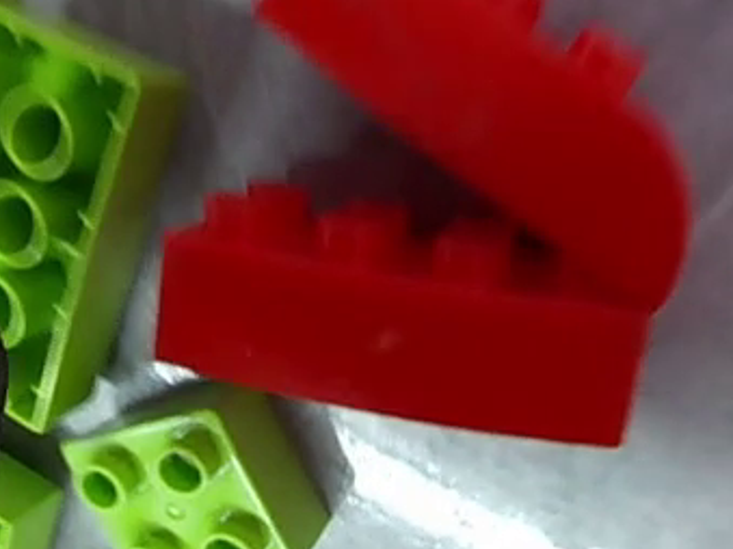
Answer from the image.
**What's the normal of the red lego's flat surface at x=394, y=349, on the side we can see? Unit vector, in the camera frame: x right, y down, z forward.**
[-0.23, 0.21, -0.95]

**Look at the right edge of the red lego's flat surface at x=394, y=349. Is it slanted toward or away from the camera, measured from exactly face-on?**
Toward.

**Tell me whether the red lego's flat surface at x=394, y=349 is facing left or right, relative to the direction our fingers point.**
Left.

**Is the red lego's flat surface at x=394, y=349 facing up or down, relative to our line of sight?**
Down.

